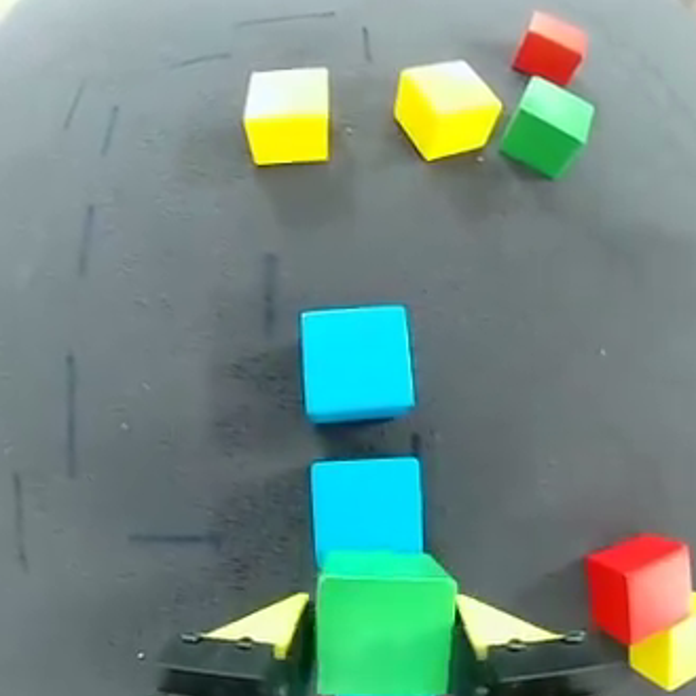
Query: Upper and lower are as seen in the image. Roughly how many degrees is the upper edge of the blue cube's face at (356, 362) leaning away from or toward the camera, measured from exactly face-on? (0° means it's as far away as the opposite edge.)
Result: Away by 13°
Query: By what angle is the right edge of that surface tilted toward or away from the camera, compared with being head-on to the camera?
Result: Away by 1°
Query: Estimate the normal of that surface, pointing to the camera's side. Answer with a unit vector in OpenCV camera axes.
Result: (-0.01, -0.26, -0.97)
